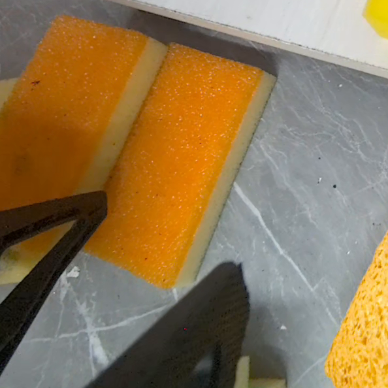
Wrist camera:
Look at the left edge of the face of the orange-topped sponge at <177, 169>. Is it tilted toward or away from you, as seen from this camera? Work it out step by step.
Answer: Normal (right, down, forward): (-0.60, -0.08, -0.80)
Result: away
